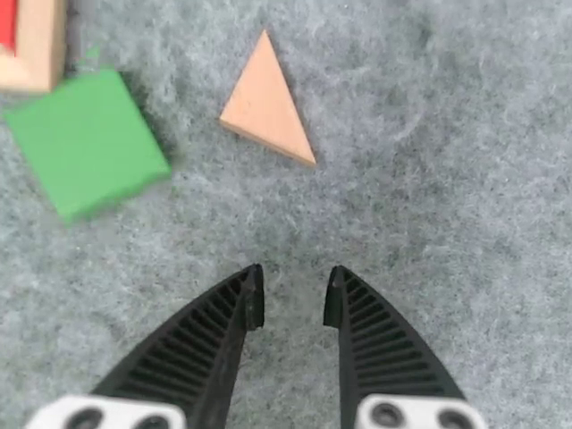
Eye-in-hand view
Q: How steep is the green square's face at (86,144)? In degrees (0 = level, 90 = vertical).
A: 1°
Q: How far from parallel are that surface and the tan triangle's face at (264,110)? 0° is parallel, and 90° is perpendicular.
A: 3°
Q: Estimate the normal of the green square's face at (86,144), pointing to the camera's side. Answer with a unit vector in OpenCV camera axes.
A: (0.19, 0.00, -0.98)
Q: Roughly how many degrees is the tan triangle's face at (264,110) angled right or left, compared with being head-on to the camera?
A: 6° right
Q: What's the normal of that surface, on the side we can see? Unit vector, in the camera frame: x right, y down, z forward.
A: (0.15, 0.02, -0.99)
